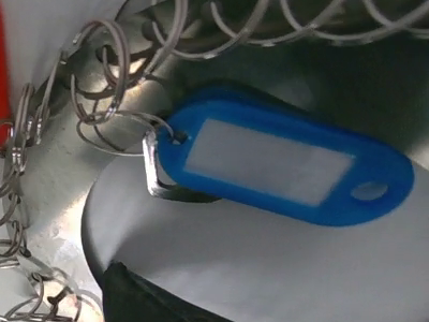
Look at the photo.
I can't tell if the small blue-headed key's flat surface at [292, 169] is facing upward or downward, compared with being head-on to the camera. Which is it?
down
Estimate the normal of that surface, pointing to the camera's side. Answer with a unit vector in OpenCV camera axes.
[-0.03, 0.52, -0.85]
